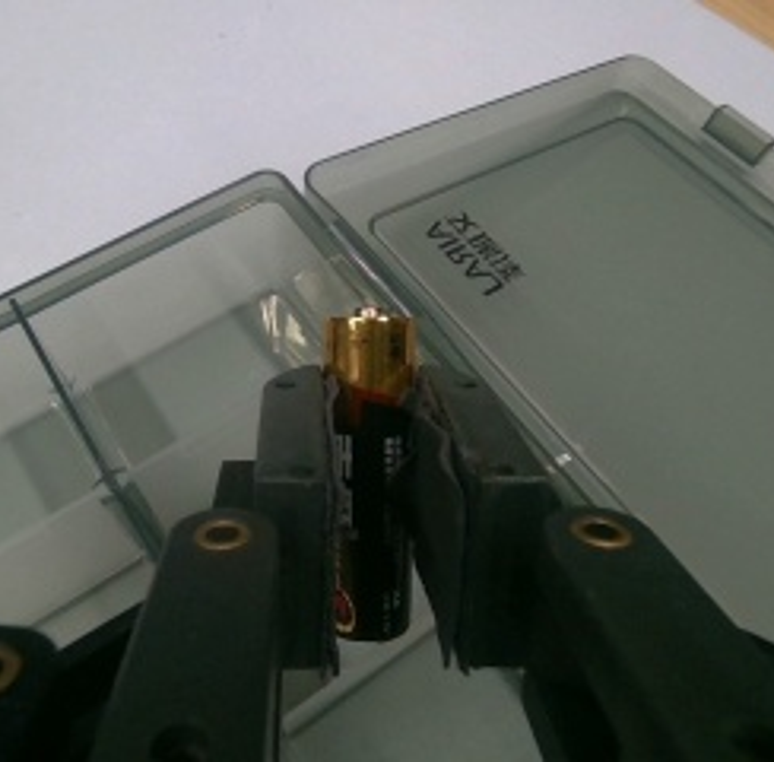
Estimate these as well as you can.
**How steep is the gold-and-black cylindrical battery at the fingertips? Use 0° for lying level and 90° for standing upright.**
23°

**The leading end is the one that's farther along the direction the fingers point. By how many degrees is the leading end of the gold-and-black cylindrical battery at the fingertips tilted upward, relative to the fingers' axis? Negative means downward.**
67

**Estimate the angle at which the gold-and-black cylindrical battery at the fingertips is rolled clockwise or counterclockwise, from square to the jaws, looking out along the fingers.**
3° counterclockwise

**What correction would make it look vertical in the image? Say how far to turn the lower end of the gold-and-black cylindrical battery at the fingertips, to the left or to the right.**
turn it 3° to the left

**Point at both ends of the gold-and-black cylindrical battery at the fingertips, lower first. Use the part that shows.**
(380,639) and (365,309)

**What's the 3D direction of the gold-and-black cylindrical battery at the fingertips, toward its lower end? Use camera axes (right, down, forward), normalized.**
[0.05, 1.00, -0.08]

